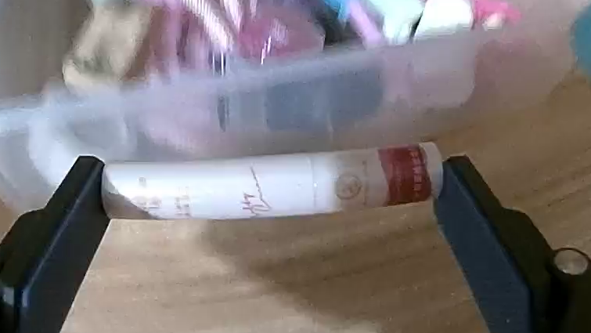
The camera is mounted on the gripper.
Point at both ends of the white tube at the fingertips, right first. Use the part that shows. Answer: (443, 171) and (102, 191)
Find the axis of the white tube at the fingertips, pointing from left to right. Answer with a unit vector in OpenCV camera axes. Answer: x=0.99, y=-0.06, z=0.09
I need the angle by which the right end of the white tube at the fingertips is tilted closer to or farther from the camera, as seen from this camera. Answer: 3° farther from the camera
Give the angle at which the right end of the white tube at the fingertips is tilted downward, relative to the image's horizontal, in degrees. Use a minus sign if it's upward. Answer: -3
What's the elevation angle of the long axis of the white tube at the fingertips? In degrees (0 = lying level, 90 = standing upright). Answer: 3°
